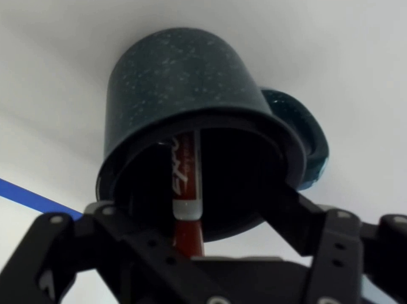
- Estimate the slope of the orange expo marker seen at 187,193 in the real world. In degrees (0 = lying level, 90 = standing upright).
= 50 degrees.
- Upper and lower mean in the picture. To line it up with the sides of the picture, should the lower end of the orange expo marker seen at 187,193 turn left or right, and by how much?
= 0 degrees.
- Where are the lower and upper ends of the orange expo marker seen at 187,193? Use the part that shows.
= 187,256 and 187,133
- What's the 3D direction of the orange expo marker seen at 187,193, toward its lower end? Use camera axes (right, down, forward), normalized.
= (0.01, 1.00, -0.10)
